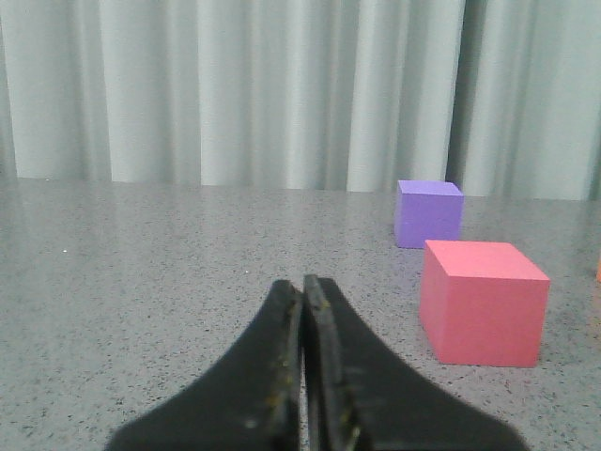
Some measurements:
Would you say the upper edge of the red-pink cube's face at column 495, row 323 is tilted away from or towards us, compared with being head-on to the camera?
towards us
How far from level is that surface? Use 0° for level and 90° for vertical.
90°
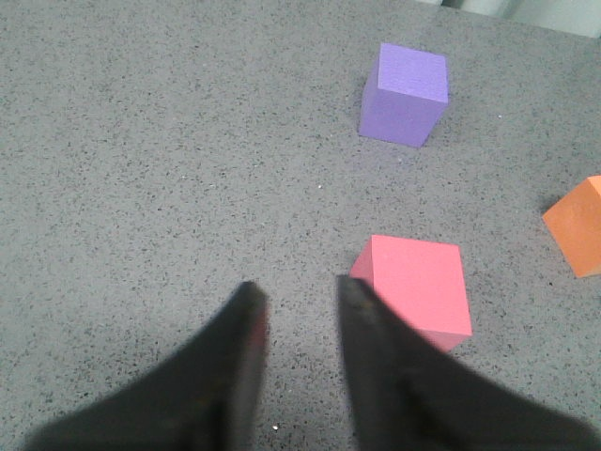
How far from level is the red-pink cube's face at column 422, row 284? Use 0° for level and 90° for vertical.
0°
